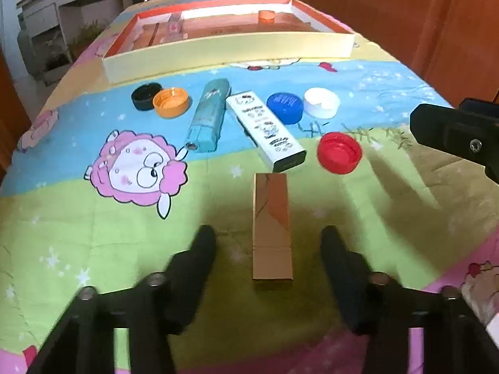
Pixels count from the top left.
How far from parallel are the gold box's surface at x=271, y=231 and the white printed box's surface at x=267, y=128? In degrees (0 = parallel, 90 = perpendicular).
2 deg
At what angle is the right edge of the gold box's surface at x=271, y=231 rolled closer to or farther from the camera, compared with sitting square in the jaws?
1 deg farther
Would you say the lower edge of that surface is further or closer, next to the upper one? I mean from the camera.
Closer
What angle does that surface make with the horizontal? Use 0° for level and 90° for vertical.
2 deg
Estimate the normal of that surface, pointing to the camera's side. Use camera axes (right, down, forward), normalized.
x=-0.03, y=-0.58, z=-0.82
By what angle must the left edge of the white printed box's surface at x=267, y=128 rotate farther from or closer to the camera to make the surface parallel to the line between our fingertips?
Turn it 3 deg farther from the camera
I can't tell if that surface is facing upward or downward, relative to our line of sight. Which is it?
Up
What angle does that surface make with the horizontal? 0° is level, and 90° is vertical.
1 deg
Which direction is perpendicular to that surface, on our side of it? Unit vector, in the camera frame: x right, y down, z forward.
x=0.00, y=-0.57, z=-0.82
